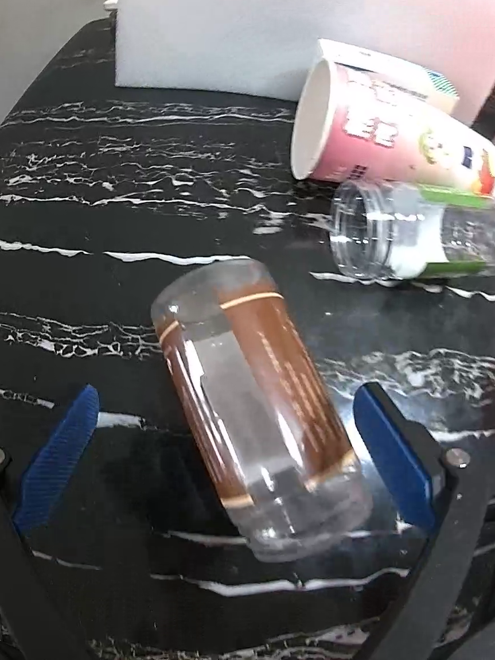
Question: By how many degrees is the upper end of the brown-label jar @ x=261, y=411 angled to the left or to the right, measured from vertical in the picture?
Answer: left by 22°

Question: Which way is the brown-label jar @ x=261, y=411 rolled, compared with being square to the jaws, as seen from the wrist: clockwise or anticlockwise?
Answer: anticlockwise

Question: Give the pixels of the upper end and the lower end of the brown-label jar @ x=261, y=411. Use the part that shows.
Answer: x=202, y=266 and x=320, y=552

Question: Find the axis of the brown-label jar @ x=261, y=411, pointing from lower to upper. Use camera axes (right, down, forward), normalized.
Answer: (-0.38, -0.90, 0.24)

